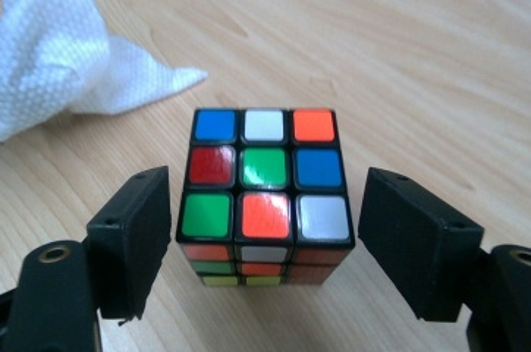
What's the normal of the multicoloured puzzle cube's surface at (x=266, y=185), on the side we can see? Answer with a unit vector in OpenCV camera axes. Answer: [0.05, -0.49, -0.87]
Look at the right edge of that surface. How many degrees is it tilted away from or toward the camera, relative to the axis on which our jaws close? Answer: toward by 2°
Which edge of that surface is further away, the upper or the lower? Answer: upper
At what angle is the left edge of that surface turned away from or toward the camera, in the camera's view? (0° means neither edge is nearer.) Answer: toward by 4°
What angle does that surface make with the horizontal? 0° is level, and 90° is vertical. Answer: 2°
